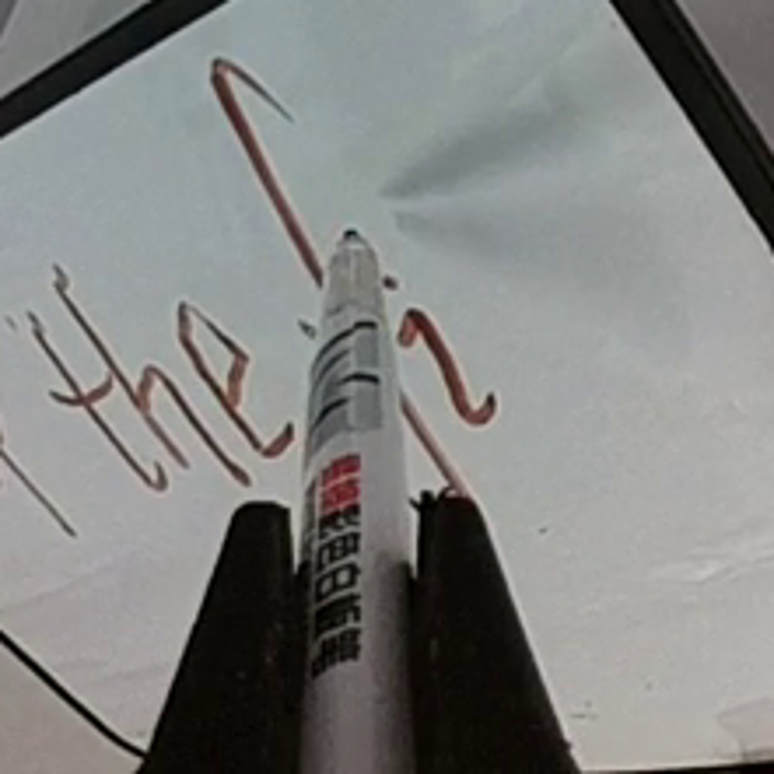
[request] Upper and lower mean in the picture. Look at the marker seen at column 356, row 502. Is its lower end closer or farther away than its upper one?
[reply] Closer.
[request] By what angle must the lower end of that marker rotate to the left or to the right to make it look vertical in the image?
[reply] 0 deg.
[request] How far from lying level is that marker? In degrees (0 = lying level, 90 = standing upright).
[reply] 32 deg.
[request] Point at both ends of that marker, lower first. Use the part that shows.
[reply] column 358, row 772 and column 355, row 232
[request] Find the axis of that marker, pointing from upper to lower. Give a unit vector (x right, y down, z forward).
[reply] x=0.03, y=0.42, z=-0.91
